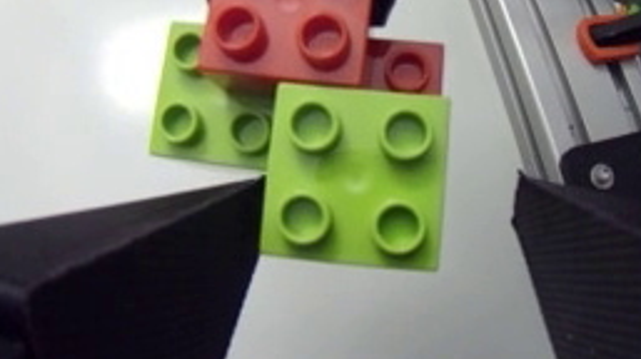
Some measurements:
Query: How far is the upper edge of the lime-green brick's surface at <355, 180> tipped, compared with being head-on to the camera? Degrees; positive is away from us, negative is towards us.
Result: 0
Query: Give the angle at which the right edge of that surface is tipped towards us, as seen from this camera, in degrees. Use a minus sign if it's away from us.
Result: 6
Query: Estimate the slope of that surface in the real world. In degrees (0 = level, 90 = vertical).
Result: 20°
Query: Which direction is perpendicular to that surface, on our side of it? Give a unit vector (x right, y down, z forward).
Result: [-0.16, -0.01, -0.99]
